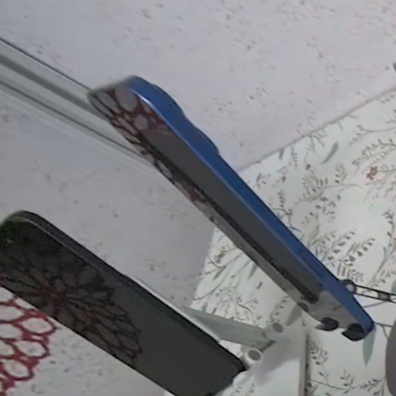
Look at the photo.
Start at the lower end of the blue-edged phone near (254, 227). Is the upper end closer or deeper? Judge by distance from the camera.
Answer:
Closer.
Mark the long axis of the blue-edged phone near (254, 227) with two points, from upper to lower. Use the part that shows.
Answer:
(108, 79) and (364, 337)
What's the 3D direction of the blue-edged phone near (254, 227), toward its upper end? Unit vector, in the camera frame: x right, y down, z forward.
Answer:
(-0.66, -0.74, -0.12)
